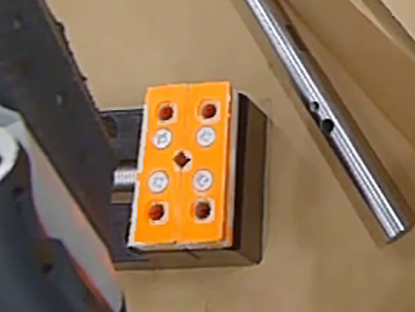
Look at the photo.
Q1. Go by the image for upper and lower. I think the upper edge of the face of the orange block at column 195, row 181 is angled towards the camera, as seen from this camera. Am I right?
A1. no

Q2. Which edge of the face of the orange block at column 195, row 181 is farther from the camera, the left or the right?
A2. the left edge

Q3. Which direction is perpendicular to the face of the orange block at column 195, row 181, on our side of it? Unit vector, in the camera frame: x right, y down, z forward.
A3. [-0.27, -0.23, -0.94]

